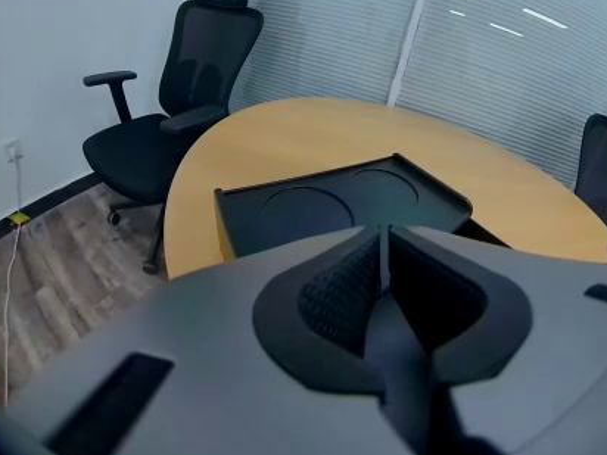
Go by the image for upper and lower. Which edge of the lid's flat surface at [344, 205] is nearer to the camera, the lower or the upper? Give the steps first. Normal (right, down, forward): (0.10, -0.65, -0.76)
Result: lower
